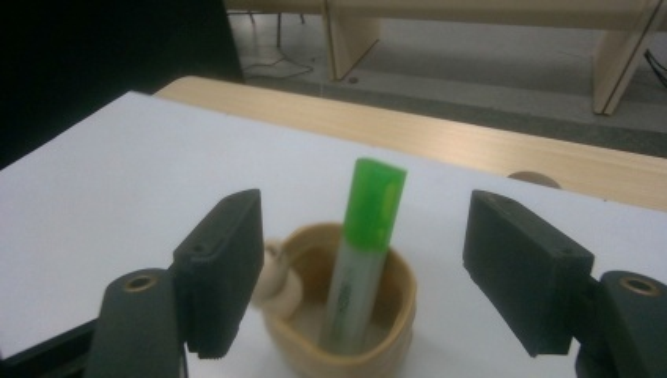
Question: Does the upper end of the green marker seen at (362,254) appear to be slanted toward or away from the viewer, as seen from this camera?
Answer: toward

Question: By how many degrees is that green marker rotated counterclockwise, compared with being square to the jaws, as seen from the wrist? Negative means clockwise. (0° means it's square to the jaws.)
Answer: -11

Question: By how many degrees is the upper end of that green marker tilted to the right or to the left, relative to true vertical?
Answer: 20 degrees right

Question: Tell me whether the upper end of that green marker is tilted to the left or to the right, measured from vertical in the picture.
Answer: right

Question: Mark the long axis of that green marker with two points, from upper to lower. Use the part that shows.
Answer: (385,162) and (337,354)

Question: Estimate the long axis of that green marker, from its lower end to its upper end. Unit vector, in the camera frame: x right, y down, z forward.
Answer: [0.20, -0.94, -0.28]

